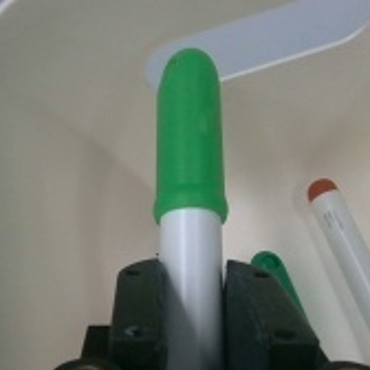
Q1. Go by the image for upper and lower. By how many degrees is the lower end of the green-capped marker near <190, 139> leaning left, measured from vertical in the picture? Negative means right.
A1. 0

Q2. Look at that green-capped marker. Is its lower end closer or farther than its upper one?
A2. Closer

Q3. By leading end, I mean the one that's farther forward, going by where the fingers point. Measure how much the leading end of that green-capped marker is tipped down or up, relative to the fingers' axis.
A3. Up by 52°

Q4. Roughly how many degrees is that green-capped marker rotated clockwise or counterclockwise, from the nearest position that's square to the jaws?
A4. Clockwise by 2°

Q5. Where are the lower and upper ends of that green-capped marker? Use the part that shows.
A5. <190, 221> and <190, 49>

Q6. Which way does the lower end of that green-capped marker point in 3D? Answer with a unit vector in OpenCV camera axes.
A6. [0.00, 0.87, -0.49]

